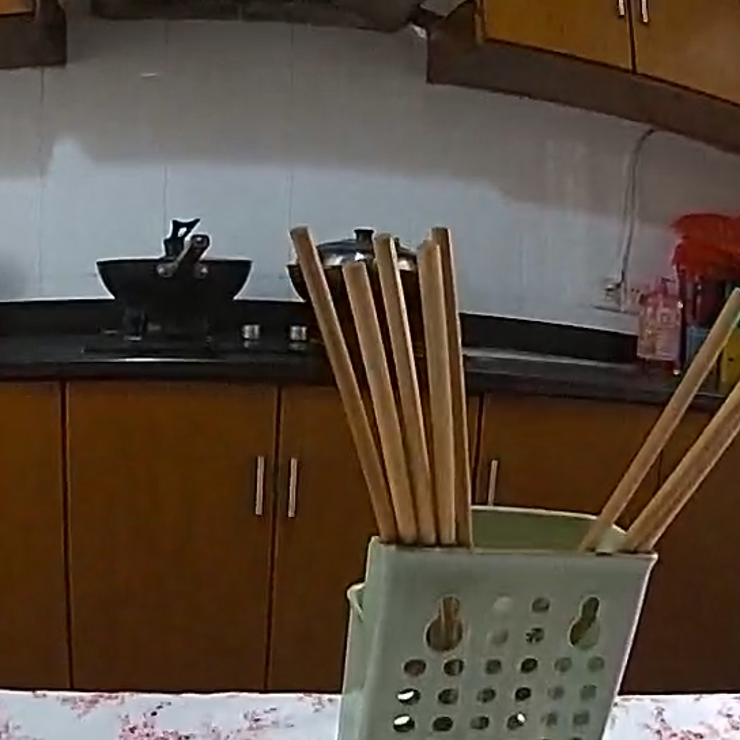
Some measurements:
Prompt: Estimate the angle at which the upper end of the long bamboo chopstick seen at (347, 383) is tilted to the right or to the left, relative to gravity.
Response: To the left by 20 degrees.

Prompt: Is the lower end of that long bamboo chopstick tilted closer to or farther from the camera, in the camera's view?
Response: Farther from the camera.

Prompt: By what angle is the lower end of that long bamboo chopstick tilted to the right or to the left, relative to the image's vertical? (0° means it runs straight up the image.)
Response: To the right by 17 degrees.

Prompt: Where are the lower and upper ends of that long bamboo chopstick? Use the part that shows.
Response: (392, 542) and (297, 227)

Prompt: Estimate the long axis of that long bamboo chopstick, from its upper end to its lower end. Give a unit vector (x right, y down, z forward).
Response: (0.25, 0.91, 0.34)

